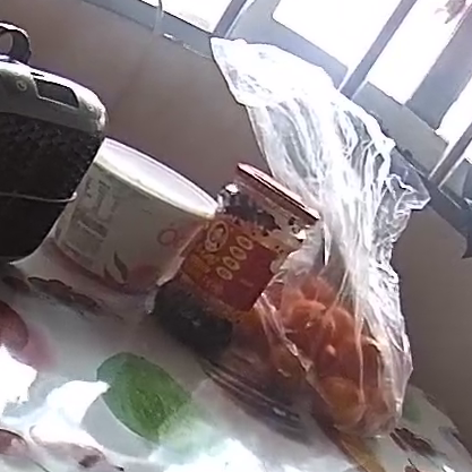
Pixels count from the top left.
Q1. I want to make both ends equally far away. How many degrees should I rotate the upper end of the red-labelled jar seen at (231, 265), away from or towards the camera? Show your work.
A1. Ends: upper (278, 186); lower (182, 344)
Axis, lower to upper (right, down, forward): x=0.51, y=-0.84, z=-0.20
Result: Turn it away from the camera by 14 degrees

